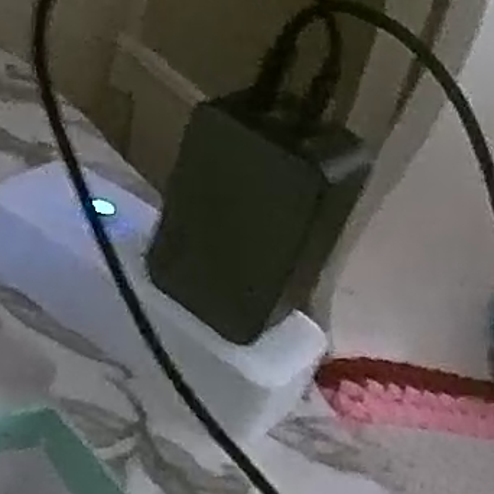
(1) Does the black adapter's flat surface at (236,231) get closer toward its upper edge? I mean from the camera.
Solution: Yep
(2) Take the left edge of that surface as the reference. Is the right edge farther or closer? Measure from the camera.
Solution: Closer
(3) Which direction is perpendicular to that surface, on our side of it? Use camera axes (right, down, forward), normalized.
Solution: (-0.45, 0.33, -0.83)
